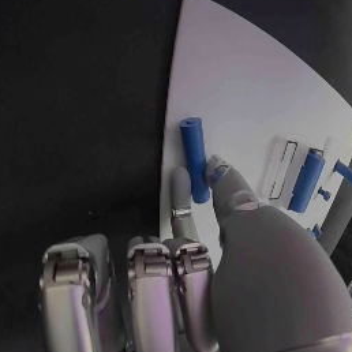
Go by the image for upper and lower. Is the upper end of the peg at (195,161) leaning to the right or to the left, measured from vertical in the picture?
Left
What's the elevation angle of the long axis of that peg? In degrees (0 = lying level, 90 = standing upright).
4 degrees
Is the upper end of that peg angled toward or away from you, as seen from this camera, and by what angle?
Toward by 26 degrees
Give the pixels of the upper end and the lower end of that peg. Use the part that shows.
(189,117) and (201,203)
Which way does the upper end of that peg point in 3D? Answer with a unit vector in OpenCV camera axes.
x=-0.23, y=-0.86, z=-0.45
